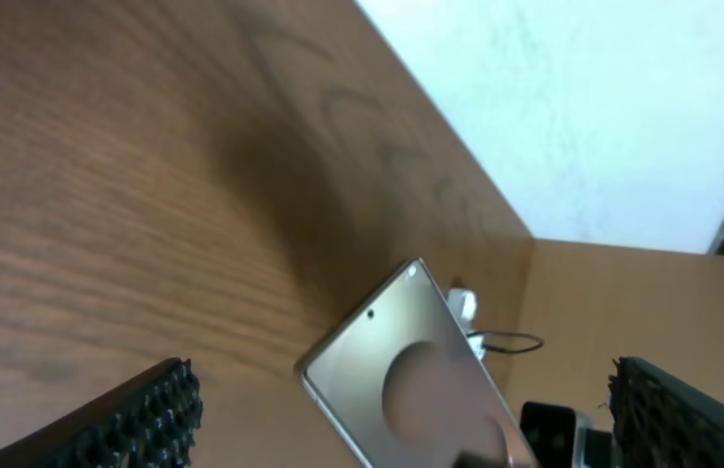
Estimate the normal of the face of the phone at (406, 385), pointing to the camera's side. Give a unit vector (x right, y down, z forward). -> (0.58, -0.14, -0.80)
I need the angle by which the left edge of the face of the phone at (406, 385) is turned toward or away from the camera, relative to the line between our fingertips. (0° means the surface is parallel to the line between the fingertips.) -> toward the camera by 40°
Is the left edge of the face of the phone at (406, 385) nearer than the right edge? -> yes
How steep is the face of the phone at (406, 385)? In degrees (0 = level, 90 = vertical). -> 23°
